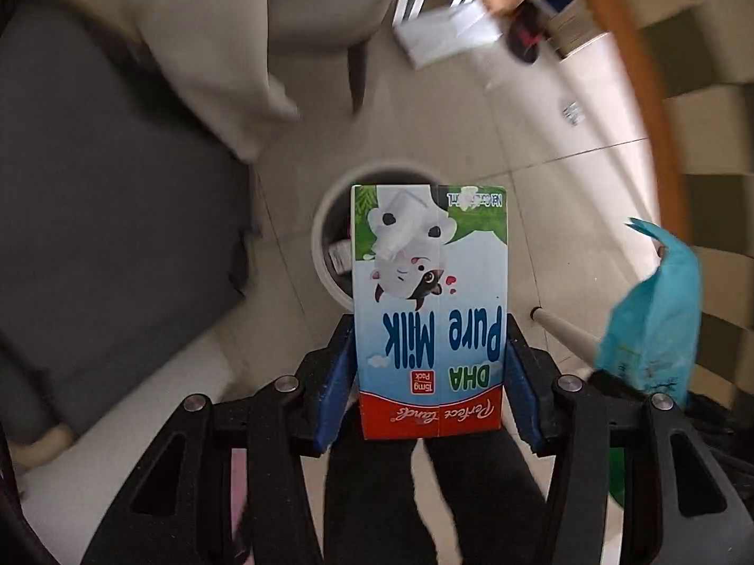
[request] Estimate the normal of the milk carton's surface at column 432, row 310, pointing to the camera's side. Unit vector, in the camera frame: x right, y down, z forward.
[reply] x=-0.06, y=0.10, z=-0.99
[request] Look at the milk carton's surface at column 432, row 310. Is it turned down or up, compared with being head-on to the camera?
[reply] Down.
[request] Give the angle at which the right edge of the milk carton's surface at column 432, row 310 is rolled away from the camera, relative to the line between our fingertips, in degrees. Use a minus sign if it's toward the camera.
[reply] 4
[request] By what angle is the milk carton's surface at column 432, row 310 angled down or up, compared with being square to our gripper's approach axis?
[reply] Up by 18°.
